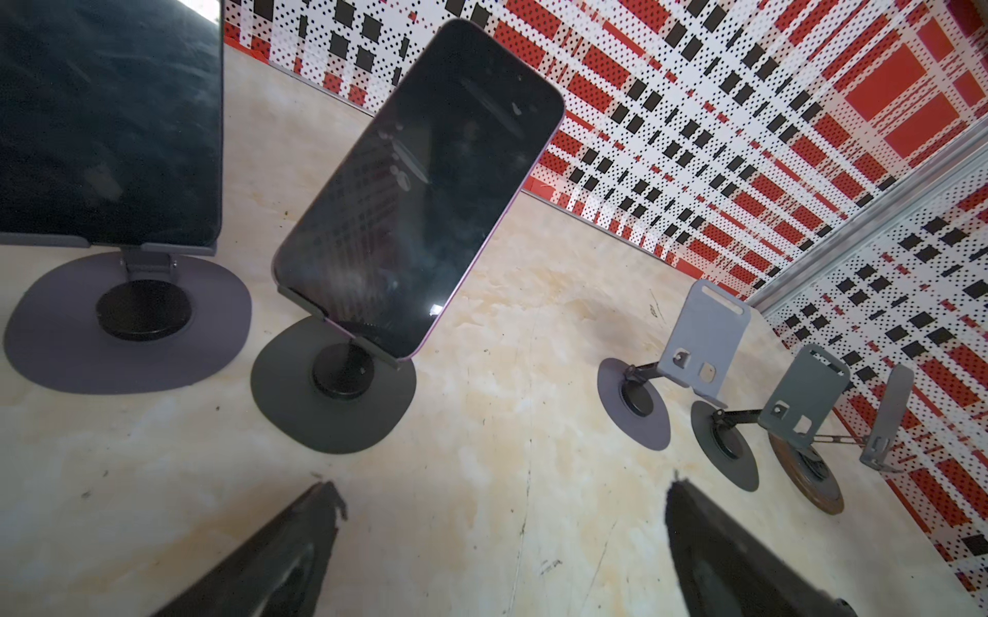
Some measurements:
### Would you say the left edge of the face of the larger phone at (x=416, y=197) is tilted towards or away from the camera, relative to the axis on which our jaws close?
Towards.

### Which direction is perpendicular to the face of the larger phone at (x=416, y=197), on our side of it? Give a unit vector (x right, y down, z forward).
(0.16, -0.05, -0.99)

